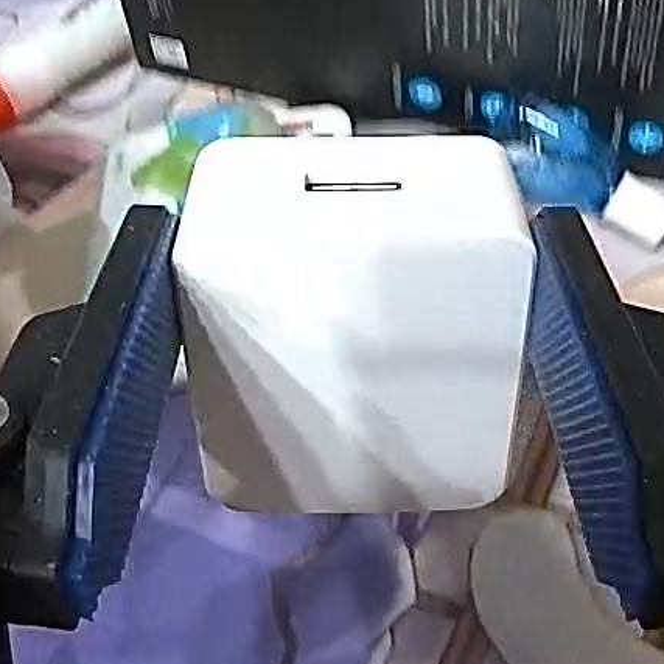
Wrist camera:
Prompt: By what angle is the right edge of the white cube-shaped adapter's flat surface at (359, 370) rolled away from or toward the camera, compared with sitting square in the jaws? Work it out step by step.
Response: Normal (right, down, forward): (0.01, 0.65, -0.76)
Line between the fingertips: (1.00, 0.01, -0.02)
Result: 2° away

